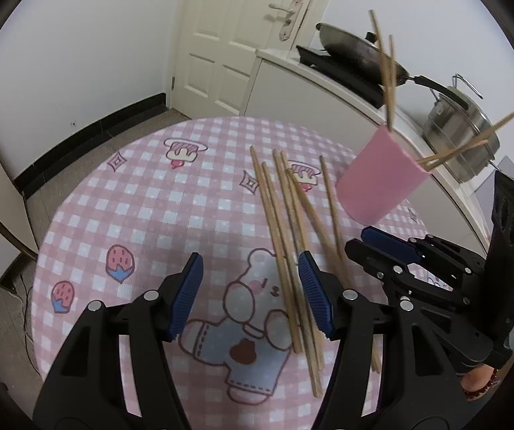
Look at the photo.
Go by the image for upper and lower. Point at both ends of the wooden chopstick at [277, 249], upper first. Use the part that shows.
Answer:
[252, 145] and [299, 353]
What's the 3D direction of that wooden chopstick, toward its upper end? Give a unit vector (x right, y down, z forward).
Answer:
(-0.17, -0.85, 0.50)
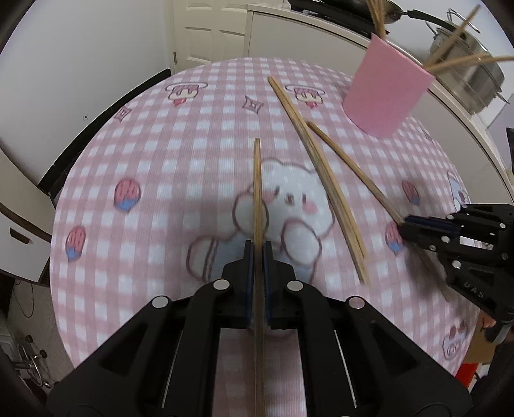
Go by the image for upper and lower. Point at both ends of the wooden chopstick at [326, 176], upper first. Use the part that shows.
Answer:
[269, 76] and [368, 283]
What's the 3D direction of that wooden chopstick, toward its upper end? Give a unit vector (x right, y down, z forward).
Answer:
(-0.27, -0.90, 0.36)
